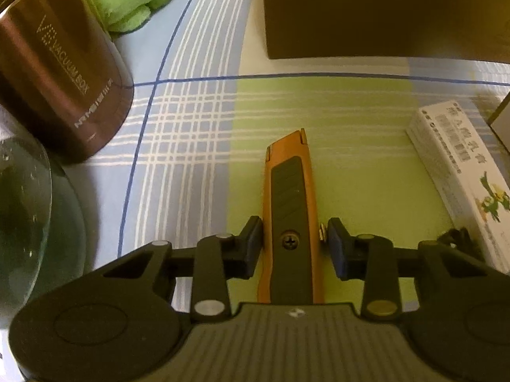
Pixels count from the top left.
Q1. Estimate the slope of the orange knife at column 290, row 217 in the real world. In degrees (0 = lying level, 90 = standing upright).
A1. 13 degrees

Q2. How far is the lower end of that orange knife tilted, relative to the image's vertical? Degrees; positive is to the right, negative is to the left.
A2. 3

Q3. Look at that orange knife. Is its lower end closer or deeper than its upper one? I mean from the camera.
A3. closer

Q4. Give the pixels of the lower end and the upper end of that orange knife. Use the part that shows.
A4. column 295, row 305 and column 285, row 129

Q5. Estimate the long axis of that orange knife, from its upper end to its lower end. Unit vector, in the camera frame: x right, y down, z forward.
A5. (-0.03, 0.83, -0.55)

